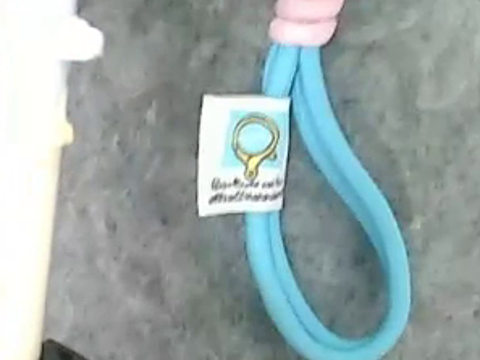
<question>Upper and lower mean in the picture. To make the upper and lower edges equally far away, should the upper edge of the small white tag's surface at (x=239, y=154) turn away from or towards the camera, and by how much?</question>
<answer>turn it 6 degrees away from the camera</answer>
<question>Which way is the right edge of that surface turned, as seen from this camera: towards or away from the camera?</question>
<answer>away</answer>
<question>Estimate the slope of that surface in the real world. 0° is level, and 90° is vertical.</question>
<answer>2 degrees</answer>
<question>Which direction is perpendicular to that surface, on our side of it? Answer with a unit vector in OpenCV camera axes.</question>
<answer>(0.33, 0.13, -0.94)</answer>
